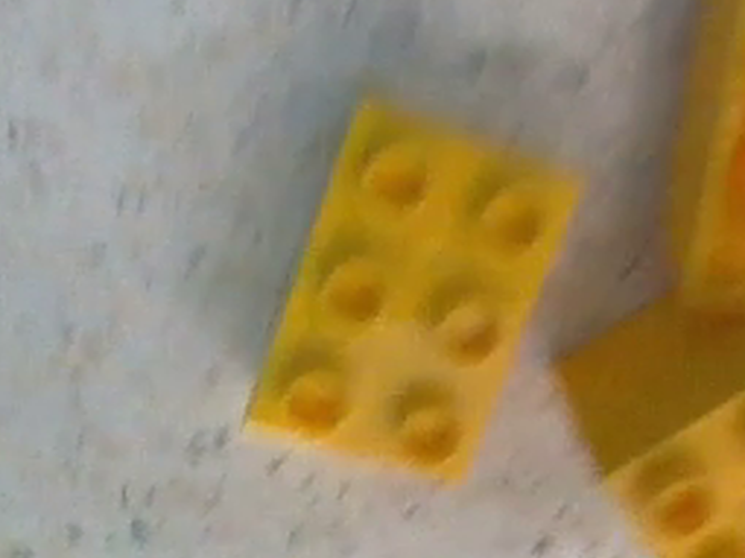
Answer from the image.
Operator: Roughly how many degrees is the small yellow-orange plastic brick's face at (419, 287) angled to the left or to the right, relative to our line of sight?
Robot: 5° right.
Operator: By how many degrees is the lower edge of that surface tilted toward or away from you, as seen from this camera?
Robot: 16° away.
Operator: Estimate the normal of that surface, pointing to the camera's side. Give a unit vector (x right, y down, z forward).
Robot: (0.05, 0.27, -0.96)
